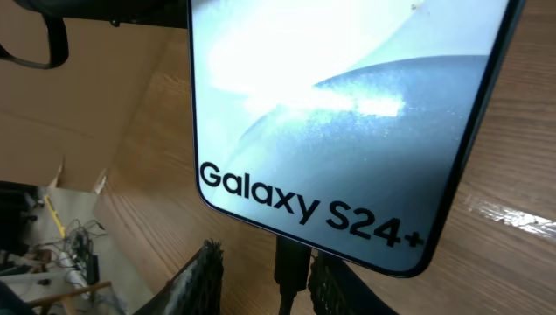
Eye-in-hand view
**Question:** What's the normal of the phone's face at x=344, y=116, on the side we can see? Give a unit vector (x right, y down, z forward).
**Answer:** (-0.43, 0.28, -0.86)

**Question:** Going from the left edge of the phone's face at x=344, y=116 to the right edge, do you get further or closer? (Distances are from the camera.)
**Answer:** Closer

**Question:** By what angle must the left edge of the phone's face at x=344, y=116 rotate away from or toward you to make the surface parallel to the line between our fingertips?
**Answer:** Turn it 26° toward me

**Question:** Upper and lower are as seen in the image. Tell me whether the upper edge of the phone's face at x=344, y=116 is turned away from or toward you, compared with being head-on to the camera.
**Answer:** Toward

